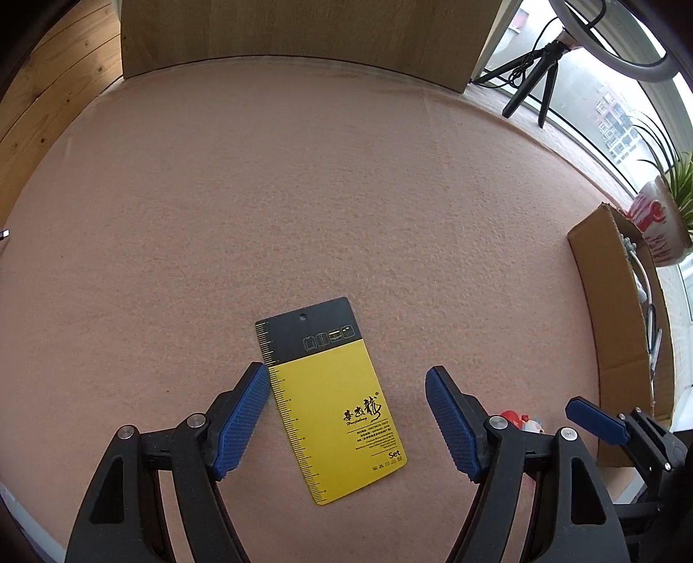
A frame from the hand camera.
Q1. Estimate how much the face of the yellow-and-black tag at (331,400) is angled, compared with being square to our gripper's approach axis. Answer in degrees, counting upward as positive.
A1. 36

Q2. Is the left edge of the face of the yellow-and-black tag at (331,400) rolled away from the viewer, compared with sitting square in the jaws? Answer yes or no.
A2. no

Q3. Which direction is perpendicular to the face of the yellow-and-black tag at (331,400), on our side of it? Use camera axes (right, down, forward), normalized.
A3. [0.17, -0.39, -0.90]

